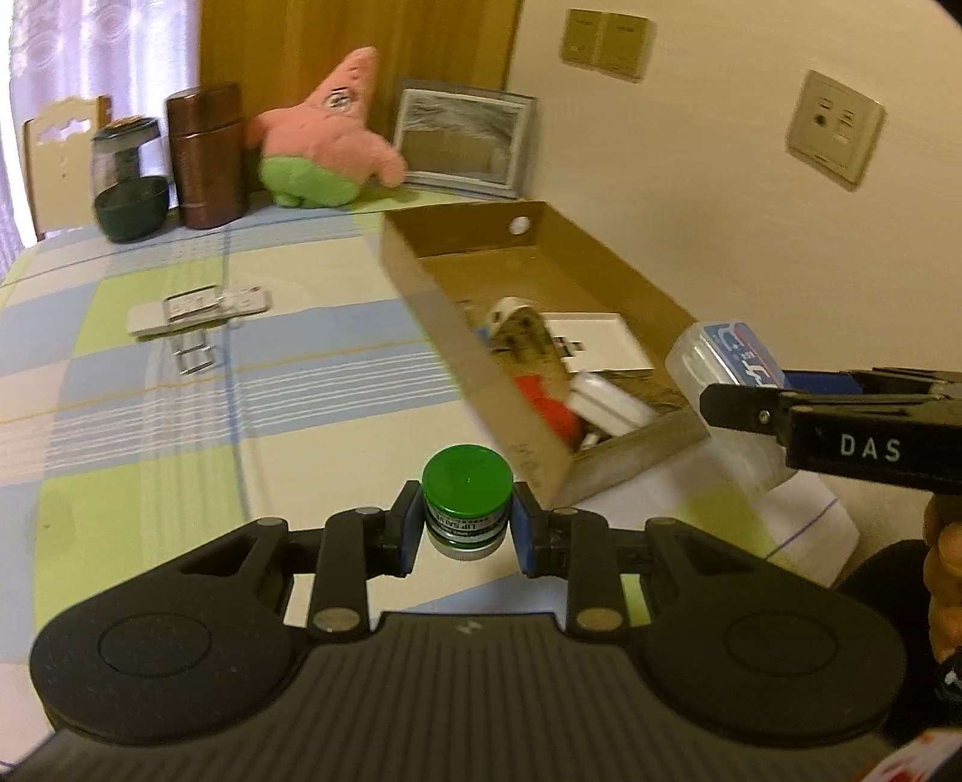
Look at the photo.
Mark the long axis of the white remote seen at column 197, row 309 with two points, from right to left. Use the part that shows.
column 268, row 296 and column 126, row 325
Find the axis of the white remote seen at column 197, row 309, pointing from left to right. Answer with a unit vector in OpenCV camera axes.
x=0.84, y=-0.21, z=0.49
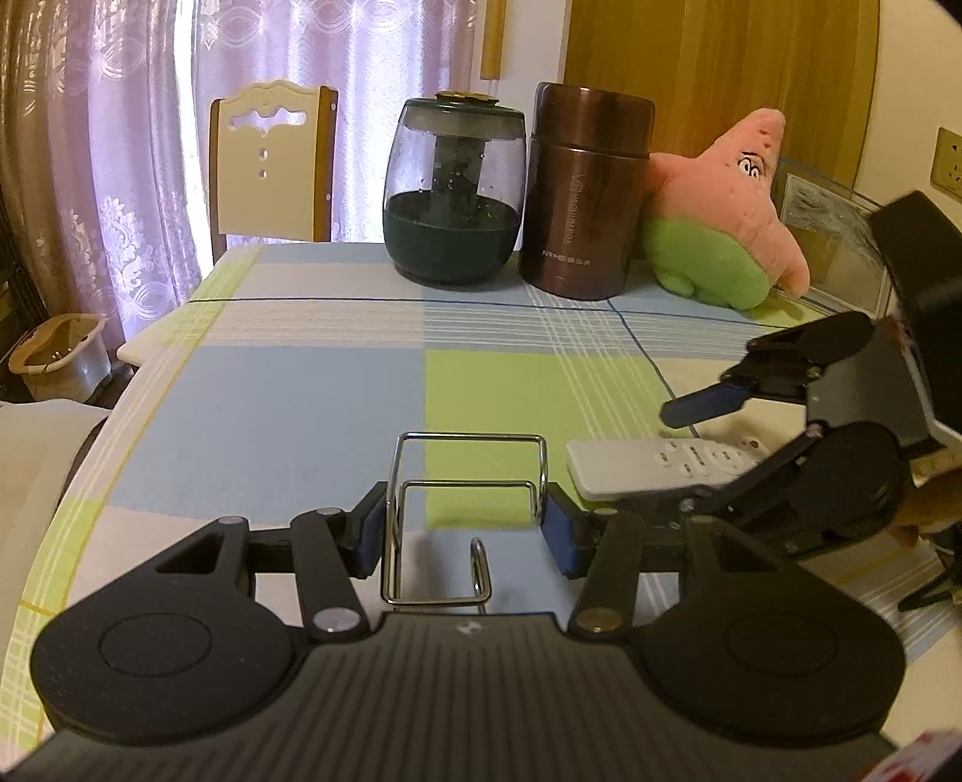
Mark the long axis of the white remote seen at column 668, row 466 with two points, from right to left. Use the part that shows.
column 767, row 456 and column 567, row 472
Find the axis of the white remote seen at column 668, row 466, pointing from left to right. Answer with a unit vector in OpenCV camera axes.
x=0.99, y=0.01, z=0.13
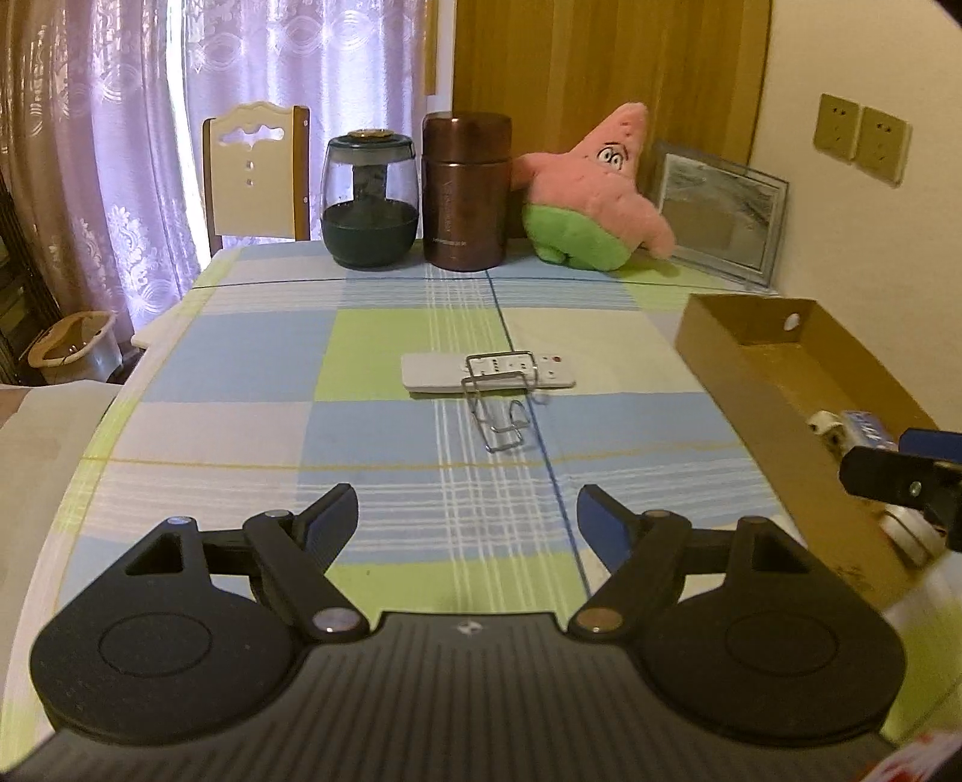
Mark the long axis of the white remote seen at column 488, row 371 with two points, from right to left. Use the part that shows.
column 574, row 369 and column 401, row 374
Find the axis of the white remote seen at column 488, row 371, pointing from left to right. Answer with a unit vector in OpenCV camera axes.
x=0.97, y=-0.04, z=0.23
